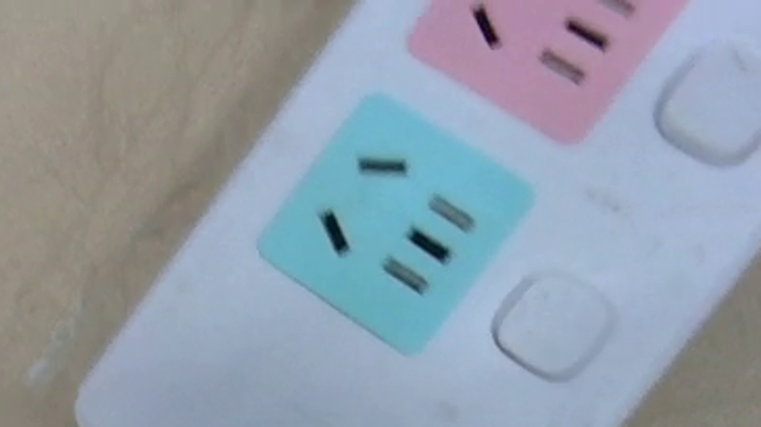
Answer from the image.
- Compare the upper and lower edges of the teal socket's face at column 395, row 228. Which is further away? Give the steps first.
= Normal (right, down, forward): [0.02, -0.34, -0.94]
Result: Upper
